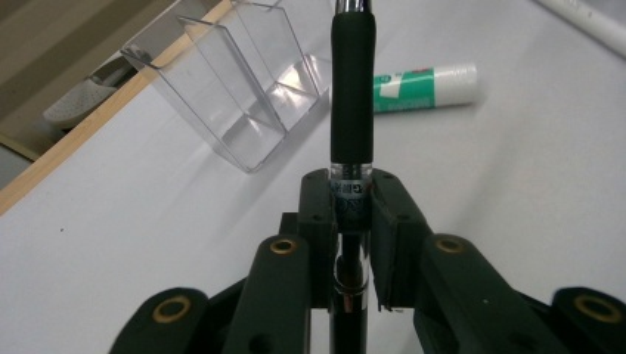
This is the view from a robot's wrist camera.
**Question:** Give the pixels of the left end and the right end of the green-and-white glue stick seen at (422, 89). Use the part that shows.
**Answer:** (372, 96) and (477, 82)

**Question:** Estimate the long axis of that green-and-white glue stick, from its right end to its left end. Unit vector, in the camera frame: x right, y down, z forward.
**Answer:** x=-0.94, y=0.05, z=0.35

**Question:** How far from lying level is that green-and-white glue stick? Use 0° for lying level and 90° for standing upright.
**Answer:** 1 degree

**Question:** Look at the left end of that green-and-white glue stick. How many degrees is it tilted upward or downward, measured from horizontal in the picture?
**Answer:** down by 8 degrees

